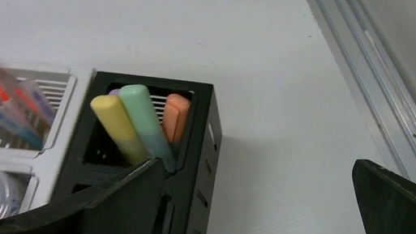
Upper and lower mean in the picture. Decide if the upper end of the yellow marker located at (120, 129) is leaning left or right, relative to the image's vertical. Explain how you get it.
Ends: upper (101, 94); lower (139, 162)
Result: left
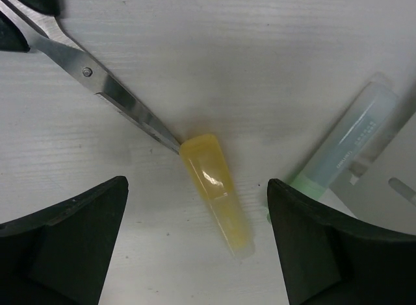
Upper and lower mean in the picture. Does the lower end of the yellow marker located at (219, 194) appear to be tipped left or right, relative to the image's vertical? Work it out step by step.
Ends: lower (248, 255); upper (193, 138)
Result: right
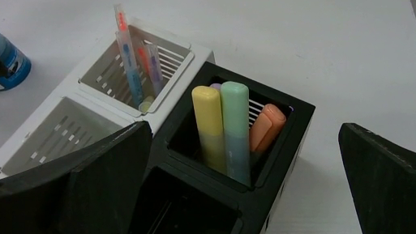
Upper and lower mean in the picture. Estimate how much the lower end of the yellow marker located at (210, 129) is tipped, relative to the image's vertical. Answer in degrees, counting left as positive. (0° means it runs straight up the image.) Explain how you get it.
Ends: lower (216, 175); upper (205, 85)
Result: -7
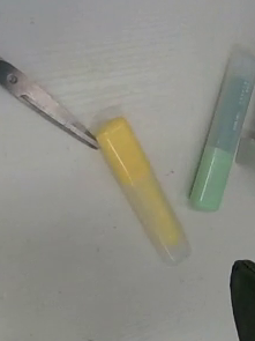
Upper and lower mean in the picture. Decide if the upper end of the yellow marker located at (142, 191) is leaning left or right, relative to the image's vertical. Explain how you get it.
Ends: upper (105, 121); lower (178, 261)
Result: left
